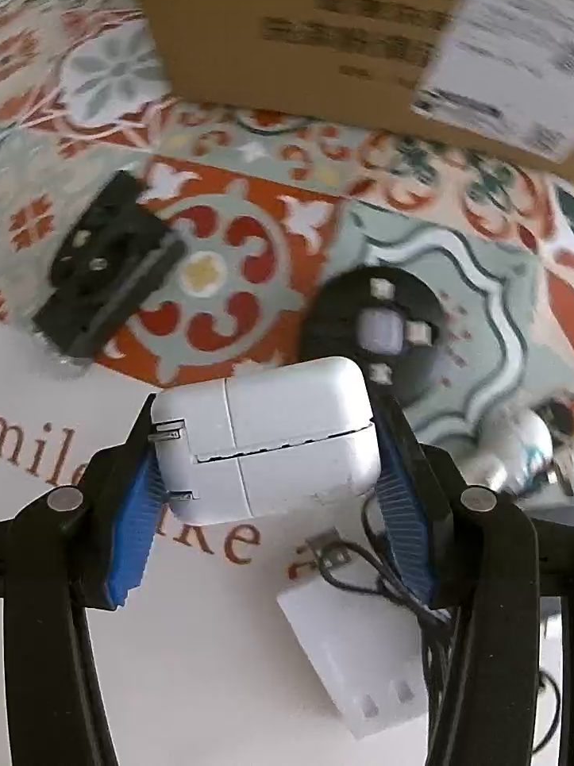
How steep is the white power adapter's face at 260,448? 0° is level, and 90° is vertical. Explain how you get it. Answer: Normal (right, down, forward): (-0.05, -0.03, -1.00)
Up: (-0.03, -0.14, -0.99)
Result: 6°
